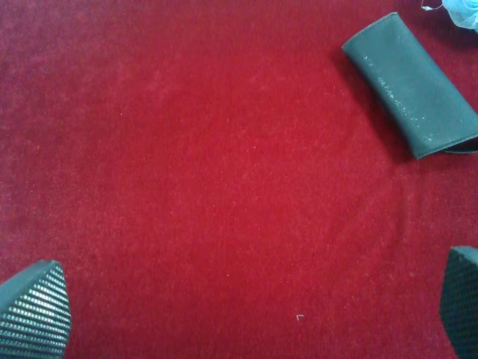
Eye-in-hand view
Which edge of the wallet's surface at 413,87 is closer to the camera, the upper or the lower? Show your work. Normal (right, down, forward): [-0.24, -0.47, -0.85]
Result: the lower edge
